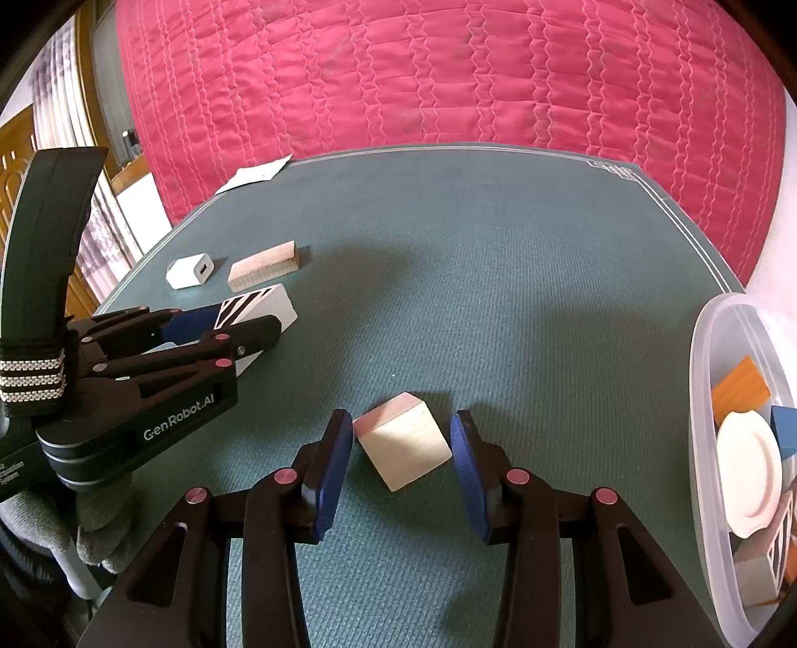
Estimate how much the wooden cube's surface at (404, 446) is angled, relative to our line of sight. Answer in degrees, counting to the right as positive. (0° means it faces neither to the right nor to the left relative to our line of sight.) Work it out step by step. Normal (right, down, forward): x=0.29, y=-0.04, z=-0.96
Result: 19
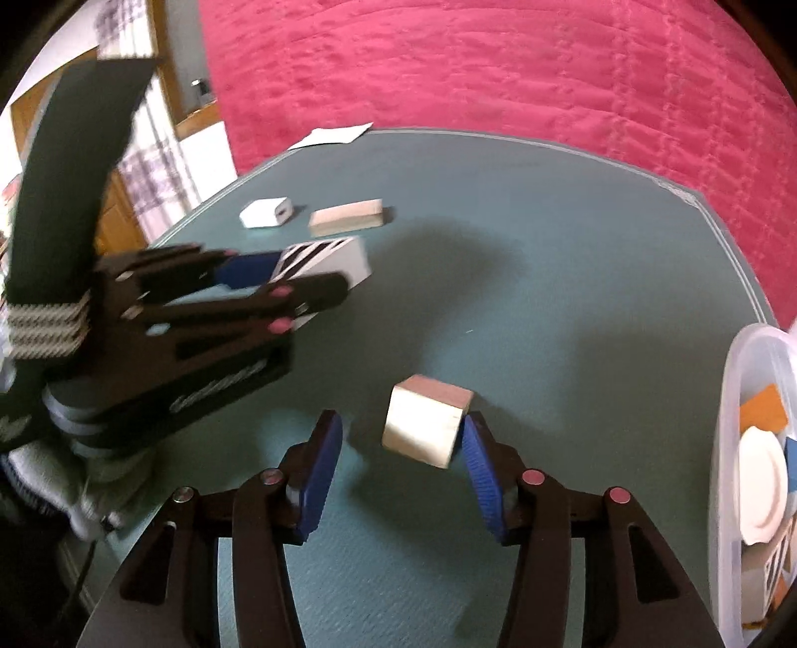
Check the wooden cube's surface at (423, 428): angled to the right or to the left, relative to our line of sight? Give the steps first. Normal (right, down, forward): x=-0.40, y=0.05, z=-0.91
Result: left
